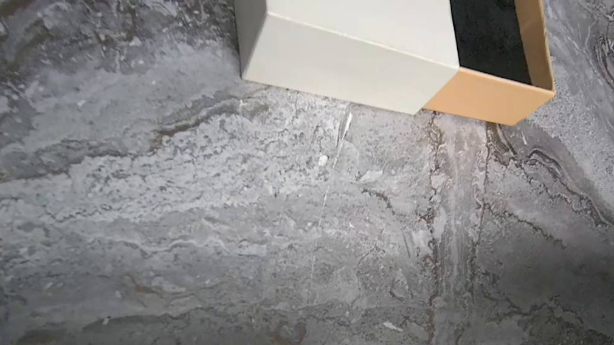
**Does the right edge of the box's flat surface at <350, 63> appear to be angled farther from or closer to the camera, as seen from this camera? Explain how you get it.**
Normal (right, down, forward): (0.09, 0.91, -0.40)
Result: Farther from the camera.

